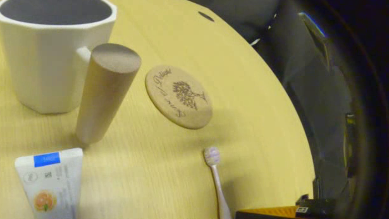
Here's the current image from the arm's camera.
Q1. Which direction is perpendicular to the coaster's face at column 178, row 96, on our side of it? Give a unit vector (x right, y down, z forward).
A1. [0.60, -0.48, -0.64]

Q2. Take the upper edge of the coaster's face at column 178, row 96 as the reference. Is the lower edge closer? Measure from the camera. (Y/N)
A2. Y

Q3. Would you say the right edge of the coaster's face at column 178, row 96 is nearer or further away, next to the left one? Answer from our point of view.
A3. Further away.

